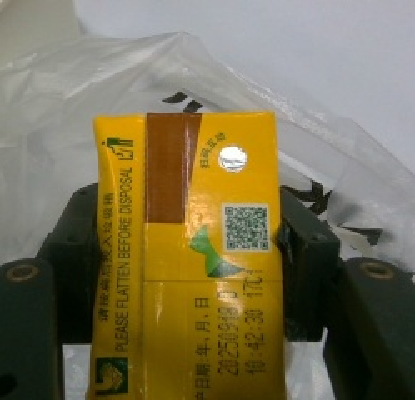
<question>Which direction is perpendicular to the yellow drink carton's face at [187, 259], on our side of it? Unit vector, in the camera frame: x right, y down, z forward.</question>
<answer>(0.09, -0.23, -0.97)</answer>
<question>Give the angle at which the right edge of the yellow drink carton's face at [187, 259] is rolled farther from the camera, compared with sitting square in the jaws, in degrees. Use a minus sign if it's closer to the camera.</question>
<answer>-3</answer>
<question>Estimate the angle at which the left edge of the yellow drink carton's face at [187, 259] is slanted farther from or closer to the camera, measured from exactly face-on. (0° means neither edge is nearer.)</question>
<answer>2° closer</answer>
